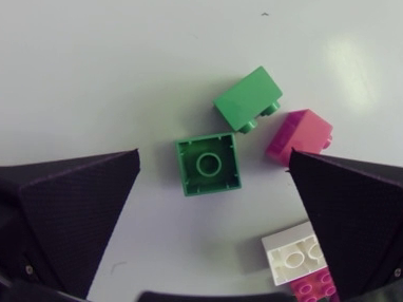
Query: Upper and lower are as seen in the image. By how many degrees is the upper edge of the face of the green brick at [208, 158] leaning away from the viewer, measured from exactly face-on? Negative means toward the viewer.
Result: -9
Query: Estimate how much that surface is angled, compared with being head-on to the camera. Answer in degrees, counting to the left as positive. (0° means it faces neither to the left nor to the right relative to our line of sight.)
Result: 3
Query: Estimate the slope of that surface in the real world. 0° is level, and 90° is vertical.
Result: 1°
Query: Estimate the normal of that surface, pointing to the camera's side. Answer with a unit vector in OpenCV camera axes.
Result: x=-0.08, y=0.13, z=-0.99
